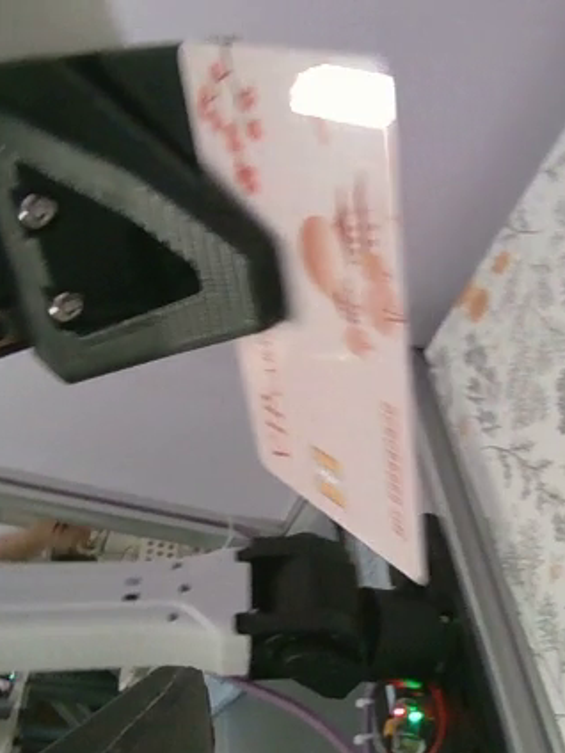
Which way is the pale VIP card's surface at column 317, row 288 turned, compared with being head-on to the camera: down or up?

Down.

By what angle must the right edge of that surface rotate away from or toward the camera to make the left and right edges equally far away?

Turn it away from the camera by 58 degrees.

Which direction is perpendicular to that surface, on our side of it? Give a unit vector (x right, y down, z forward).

[-0.84, 0.34, -0.43]

